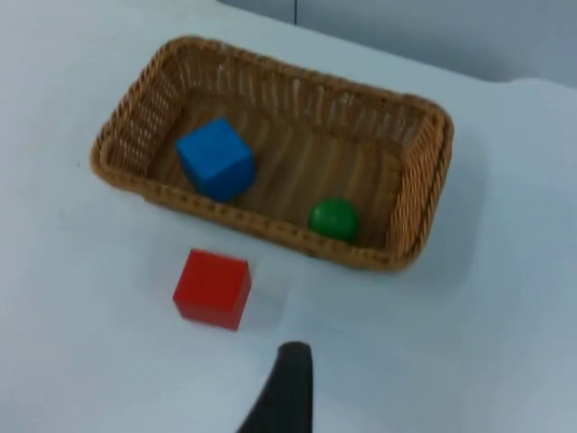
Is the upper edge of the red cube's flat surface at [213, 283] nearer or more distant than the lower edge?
more distant
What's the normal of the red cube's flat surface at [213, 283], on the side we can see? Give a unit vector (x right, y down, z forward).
x=0.01, y=-0.50, z=-0.86
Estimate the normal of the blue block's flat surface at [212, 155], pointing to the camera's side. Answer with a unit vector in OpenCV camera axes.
x=0.03, y=-0.48, z=-0.87
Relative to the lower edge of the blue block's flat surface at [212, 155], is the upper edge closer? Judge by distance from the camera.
no
